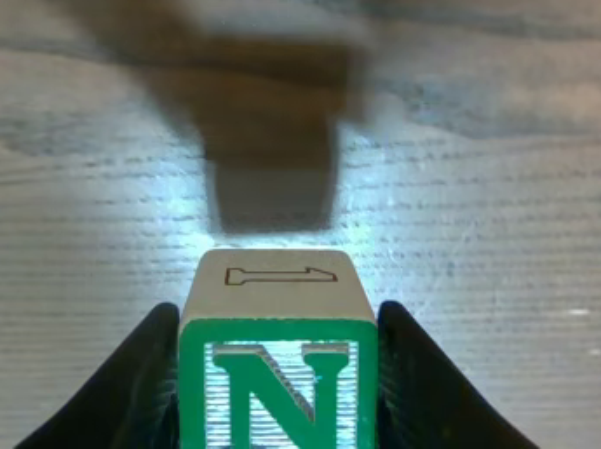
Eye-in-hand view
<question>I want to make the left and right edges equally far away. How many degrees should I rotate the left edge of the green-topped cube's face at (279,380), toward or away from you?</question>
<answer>Turn it away from me by 1°</answer>
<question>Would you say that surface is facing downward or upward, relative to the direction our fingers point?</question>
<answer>Up</answer>
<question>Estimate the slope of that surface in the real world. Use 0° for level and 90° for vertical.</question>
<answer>26°</answer>
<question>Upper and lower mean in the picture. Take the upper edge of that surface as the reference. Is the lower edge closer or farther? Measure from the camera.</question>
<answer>Farther</answer>
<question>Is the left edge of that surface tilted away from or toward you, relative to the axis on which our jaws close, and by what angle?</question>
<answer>0°</answer>
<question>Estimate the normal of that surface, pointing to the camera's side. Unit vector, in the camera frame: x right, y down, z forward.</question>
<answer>x=0.05, y=0.24, z=-0.97</answer>
